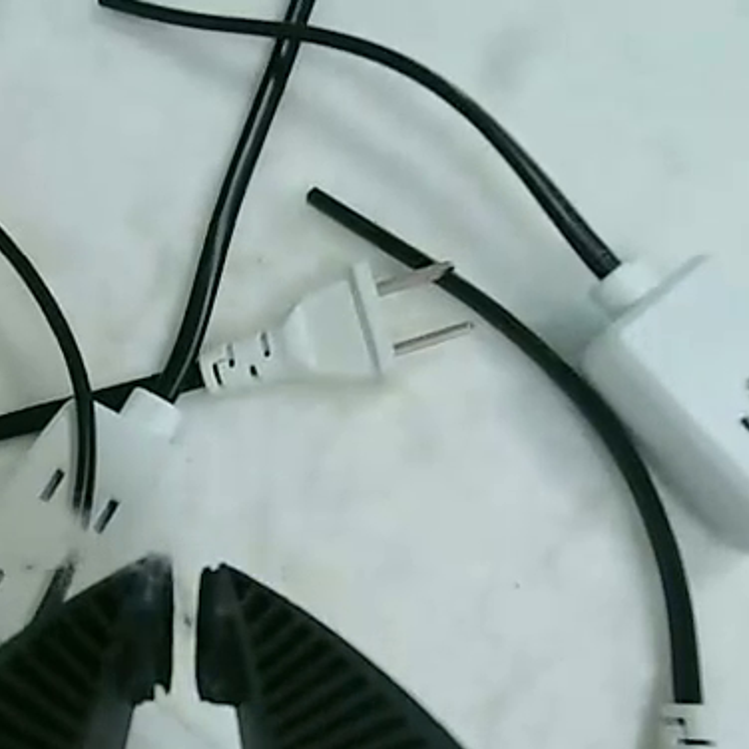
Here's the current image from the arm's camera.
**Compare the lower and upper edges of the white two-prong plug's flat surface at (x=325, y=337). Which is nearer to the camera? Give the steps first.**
Normal (right, down, forward): (-0.15, -0.12, -0.98)
Result: The lower edge.

